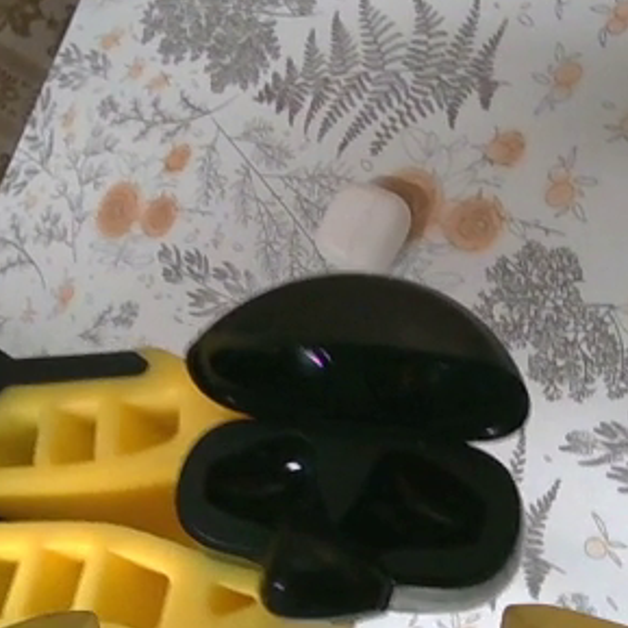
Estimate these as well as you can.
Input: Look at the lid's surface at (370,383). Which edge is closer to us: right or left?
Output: The right edge
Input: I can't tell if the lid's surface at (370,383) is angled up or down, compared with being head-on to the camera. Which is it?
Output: Down
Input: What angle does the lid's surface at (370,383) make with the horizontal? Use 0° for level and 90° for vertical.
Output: 61°
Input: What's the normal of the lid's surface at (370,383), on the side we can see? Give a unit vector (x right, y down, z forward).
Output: (-0.22, 0.70, -0.68)
